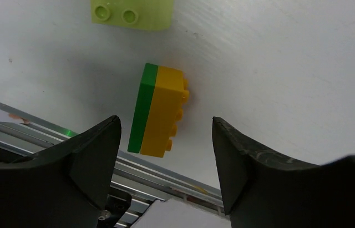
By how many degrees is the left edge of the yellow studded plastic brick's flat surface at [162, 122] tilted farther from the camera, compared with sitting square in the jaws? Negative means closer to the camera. 0
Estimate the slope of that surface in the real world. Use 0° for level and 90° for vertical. 1°
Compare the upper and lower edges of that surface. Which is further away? lower
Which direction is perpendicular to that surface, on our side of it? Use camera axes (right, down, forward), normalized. [0.01, 0.60, -0.80]
